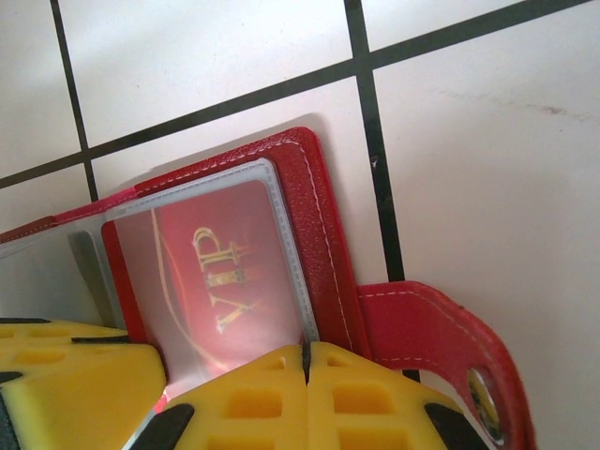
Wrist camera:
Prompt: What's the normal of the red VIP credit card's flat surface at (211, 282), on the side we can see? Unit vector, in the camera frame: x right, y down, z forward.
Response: (-0.39, 0.12, -0.91)

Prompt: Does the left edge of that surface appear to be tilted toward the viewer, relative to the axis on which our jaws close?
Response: no

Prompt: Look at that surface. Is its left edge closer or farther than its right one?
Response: farther

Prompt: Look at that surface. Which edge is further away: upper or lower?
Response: the lower edge

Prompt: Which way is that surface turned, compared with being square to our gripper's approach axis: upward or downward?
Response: upward

